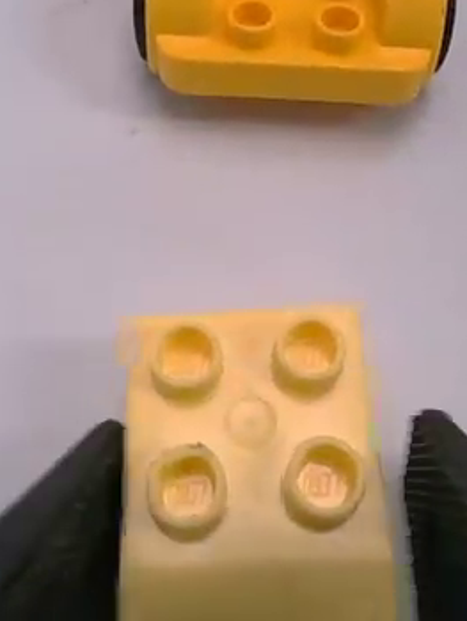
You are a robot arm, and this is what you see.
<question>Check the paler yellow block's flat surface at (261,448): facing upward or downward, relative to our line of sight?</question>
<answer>Upward.</answer>
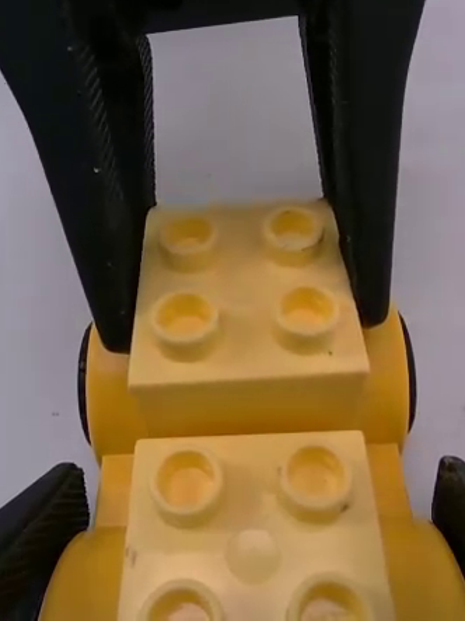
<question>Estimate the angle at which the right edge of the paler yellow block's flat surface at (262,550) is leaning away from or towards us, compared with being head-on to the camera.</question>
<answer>3 deg towards us.</answer>
